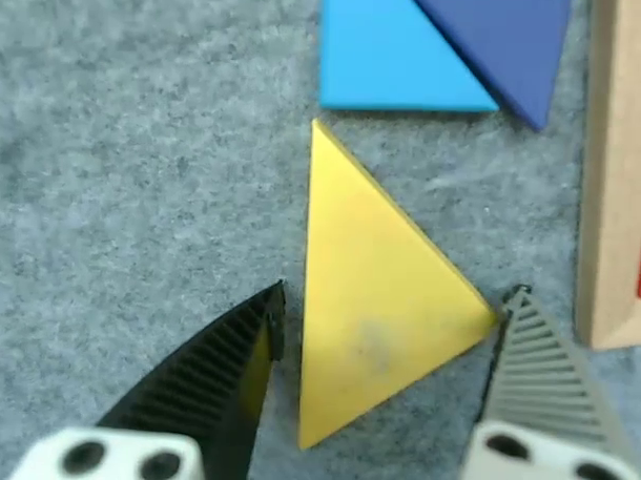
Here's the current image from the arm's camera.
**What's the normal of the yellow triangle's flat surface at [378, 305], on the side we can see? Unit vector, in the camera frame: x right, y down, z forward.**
(-0.03, 0.42, -0.90)

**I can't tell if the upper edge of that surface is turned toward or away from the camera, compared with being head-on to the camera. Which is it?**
Toward the camera

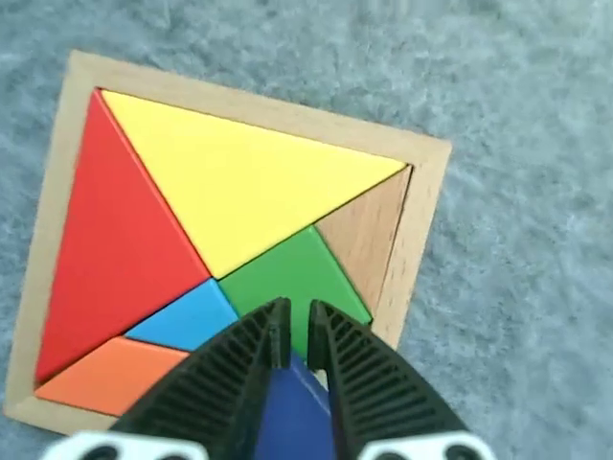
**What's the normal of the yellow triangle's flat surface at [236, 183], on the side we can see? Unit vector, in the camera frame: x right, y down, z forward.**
(-0.05, 0.00, -1.00)

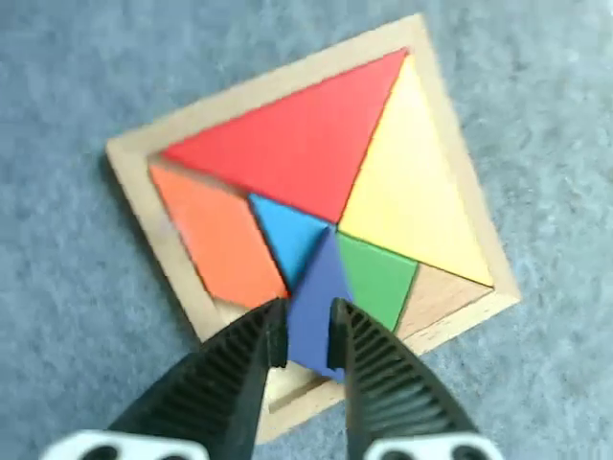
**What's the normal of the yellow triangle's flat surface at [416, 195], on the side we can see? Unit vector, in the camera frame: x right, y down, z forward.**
(0.18, 0.07, -0.98)

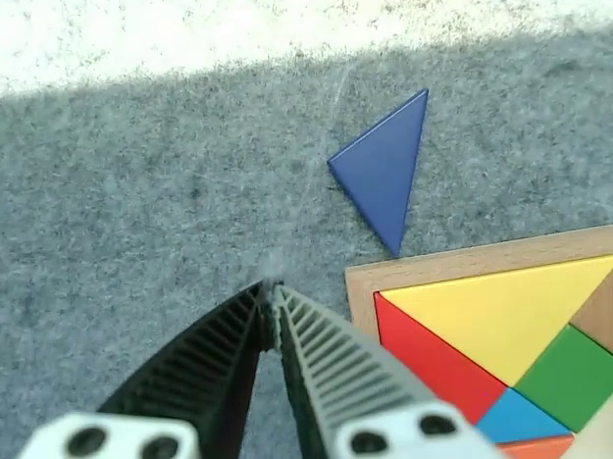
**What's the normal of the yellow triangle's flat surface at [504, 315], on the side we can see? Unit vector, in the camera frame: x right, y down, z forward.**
(-0.06, 0.13, -0.99)

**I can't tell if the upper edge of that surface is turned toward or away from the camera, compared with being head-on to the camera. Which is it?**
Toward the camera

